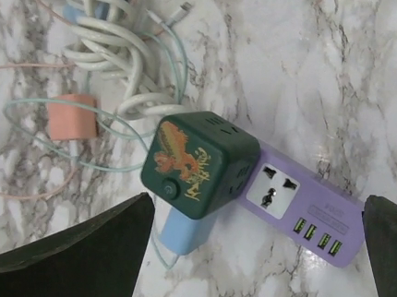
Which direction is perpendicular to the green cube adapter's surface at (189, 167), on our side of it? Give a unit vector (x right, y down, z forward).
x=-0.53, y=0.14, z=-0.83
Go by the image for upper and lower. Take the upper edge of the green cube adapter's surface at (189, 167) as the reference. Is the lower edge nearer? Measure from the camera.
No
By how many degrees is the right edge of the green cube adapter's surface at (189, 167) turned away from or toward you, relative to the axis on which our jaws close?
20 deg toward me
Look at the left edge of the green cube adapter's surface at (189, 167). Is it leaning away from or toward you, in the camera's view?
Away from me
